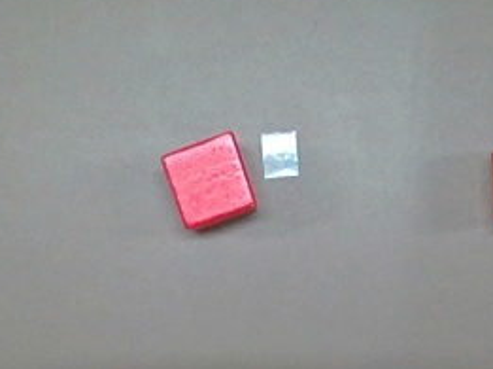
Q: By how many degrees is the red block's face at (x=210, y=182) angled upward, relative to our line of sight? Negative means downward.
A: 2
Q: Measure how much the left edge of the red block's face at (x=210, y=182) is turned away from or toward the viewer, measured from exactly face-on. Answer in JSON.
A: {"direction": "away", "degrees": 5}
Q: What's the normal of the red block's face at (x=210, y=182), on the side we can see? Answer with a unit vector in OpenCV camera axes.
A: x=-0.05, y=-0.03, z=-1.00
